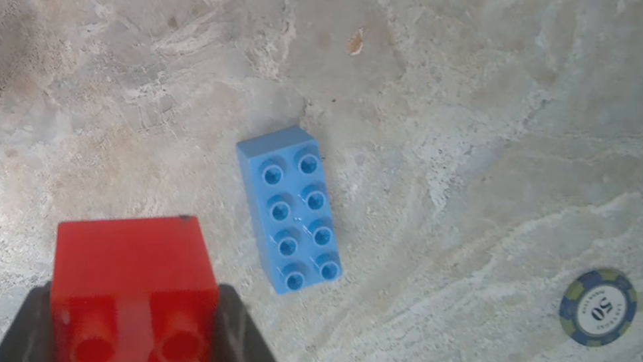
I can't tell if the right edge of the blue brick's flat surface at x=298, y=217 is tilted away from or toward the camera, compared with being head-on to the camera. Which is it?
Away

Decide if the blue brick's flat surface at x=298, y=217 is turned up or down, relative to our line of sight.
Down

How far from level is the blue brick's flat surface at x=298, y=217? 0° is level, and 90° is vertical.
1°

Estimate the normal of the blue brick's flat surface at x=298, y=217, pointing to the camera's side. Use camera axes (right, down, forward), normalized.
(0.42, 0.37, -0.83)

